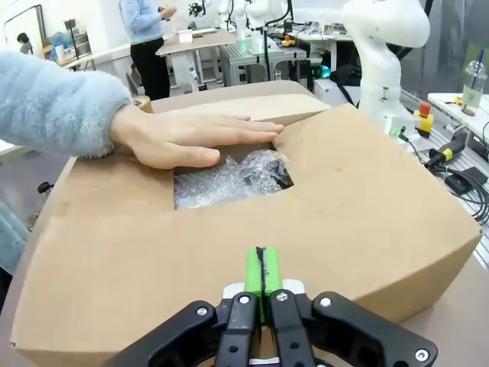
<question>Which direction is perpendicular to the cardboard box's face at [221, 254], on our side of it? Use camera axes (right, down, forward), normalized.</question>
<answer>(-0.08, -0.81, -0.57)</answer>
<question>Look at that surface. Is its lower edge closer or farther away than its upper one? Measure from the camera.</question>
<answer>closer</answer>
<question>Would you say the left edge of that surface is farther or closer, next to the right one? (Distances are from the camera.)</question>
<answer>farther</answer>
